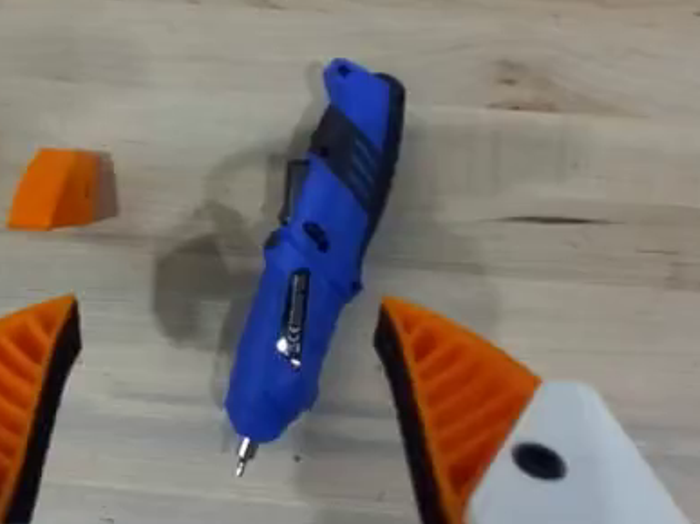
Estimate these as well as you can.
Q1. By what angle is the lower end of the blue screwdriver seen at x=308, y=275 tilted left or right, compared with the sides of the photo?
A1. left by 19 degrees

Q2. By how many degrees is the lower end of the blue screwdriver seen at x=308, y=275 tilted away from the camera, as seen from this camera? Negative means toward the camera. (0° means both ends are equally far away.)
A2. 3

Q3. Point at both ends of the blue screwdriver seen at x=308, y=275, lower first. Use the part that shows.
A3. x=238, y=476 and x=380, y=69

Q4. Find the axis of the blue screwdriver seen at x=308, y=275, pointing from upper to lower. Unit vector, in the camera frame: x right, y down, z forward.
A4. x=-0.33, y=0.95, z=0.01

